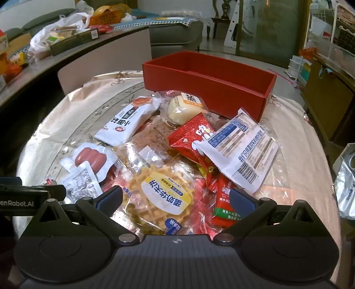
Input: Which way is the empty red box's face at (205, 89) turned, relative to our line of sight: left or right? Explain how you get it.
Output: Normal (right, down, forward): x=-0.60, y=0.52, z=-0.61
Result: Left
